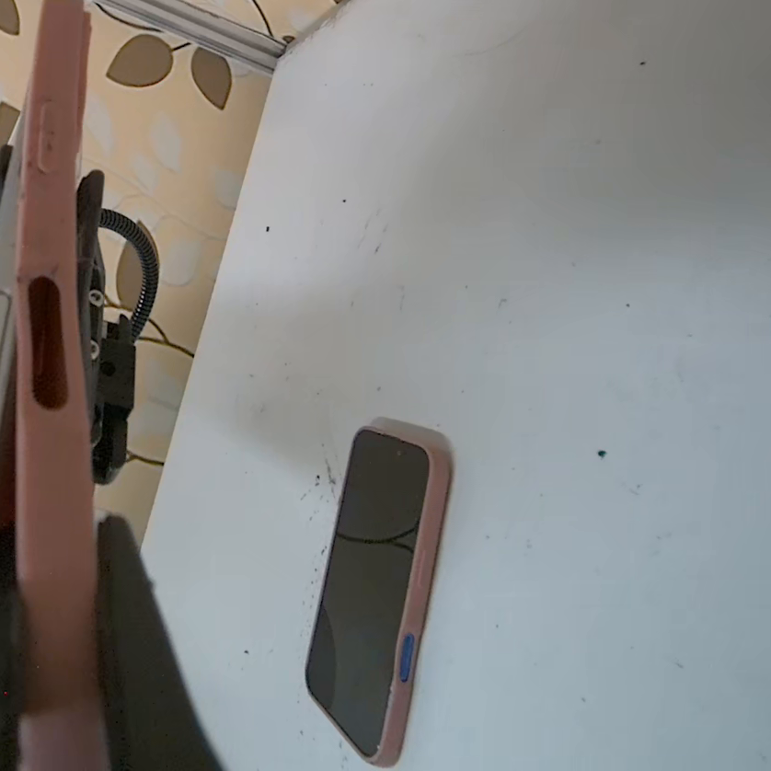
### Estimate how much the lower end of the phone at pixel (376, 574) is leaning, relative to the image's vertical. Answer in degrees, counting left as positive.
11

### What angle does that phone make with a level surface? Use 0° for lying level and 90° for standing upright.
1 degree

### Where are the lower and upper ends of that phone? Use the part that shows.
(343, 746) and (405, 423)

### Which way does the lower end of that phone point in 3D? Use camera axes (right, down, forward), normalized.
x=-0.24, y=0.97, z=-0.09

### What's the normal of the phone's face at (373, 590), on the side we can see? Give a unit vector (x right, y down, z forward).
x=-0.79, y=-0.25, z=-0.56

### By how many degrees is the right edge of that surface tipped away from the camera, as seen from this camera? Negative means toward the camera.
-54

